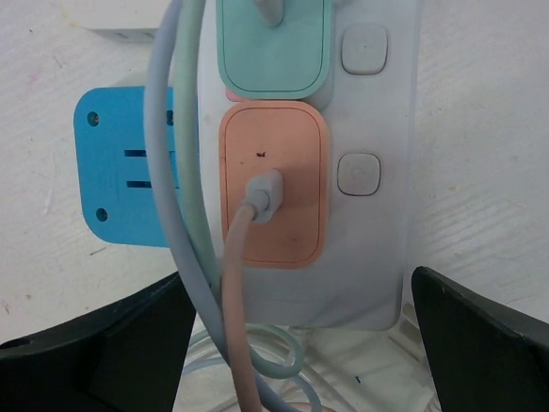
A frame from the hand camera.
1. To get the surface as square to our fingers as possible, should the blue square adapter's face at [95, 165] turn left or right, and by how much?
turn it right by 15 deg
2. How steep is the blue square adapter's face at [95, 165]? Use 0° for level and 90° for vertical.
6 deg
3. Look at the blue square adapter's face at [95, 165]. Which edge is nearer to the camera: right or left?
right
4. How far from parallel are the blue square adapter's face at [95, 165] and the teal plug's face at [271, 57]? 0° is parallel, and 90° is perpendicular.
7 deg
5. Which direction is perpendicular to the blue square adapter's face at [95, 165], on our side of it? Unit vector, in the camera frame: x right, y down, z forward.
(-0.30, 0.12, -0.95)
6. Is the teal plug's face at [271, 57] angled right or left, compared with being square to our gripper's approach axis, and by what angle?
left by 6 deg
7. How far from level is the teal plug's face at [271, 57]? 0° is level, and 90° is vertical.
2 deg
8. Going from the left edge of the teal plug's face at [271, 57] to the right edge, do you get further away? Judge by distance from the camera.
nope
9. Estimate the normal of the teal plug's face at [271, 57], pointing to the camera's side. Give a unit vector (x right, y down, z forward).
(-0.18, 0.09, -0.98)
